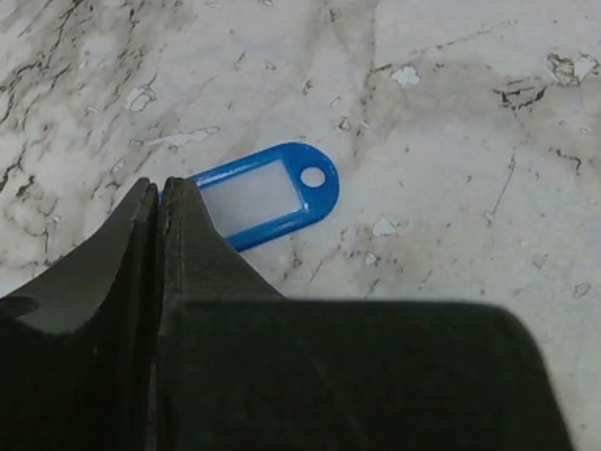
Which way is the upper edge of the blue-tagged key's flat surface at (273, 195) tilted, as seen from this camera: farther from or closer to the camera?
Farther from the camera
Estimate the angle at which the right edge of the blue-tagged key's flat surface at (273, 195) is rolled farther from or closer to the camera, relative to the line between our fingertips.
7° closer to the camera
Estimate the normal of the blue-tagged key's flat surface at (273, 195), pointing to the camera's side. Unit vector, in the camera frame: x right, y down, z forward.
(0.04, -0.33, -0.94)
